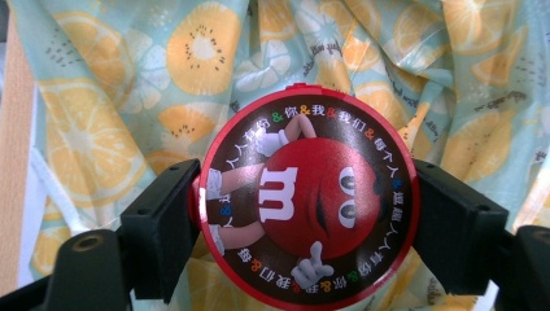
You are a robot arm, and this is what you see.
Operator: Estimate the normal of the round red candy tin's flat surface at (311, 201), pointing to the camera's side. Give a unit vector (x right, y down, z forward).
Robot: (0.03, -0.01, -1.00)
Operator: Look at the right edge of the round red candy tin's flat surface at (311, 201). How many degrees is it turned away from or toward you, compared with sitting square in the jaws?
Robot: away by 1 degree
